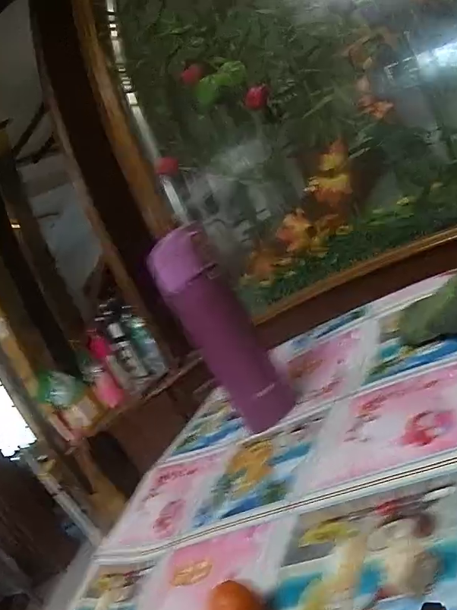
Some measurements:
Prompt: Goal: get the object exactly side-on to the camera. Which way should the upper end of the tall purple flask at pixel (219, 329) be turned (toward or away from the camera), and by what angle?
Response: Turn it 8° away from the camera.

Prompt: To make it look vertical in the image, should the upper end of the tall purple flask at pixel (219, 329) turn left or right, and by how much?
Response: Turn it 30° right.

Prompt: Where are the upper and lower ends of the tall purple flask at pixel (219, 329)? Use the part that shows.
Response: (168, 233) and (276, 422)

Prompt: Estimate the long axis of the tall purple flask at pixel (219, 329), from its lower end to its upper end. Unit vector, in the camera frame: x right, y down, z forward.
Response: (-0.51, -0.85, -0.10)

